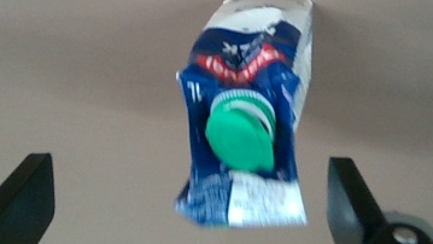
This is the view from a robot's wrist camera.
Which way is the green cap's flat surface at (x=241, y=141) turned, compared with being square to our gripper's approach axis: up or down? Down.
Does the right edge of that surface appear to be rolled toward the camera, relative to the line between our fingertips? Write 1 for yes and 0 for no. 1
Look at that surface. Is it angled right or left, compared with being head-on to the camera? Left.
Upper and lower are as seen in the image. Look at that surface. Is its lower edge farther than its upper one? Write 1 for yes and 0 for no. 1
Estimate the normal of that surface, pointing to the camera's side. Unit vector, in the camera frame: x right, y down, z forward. [-0.40, 0.52, -0.76]
